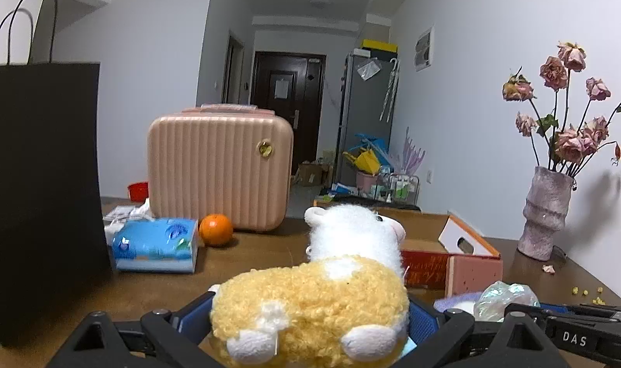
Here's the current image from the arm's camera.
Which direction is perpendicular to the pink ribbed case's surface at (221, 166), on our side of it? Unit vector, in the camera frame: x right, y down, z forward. x=0.04, y=0.21, z=-0.98
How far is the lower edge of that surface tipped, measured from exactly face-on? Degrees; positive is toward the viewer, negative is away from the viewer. -9
